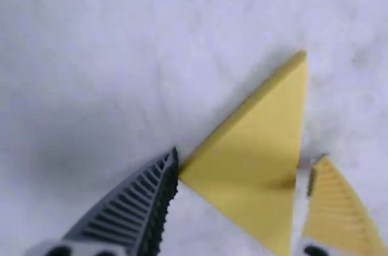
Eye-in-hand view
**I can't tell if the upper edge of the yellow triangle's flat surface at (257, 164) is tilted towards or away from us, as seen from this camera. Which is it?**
Towards

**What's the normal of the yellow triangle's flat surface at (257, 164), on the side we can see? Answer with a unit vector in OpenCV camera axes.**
(-0.03, 0.43, -0.90)

